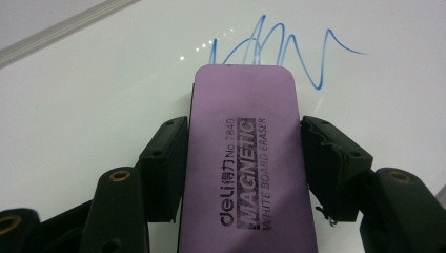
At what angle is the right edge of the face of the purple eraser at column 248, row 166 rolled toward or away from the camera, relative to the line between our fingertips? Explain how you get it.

Normal (right, down, forward): [0.00, -0.45, -0.89]
Line between the fingertips: [1.00, 0.00, 0.00]
Result: 0°

